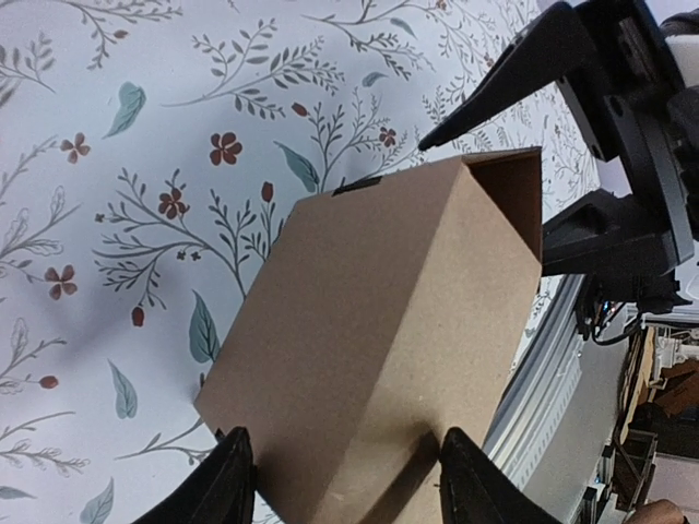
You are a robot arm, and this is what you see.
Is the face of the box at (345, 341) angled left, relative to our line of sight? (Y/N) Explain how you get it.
Normal (right, down, forward): (-0.70, -0.50, -0.51)
Result: Y

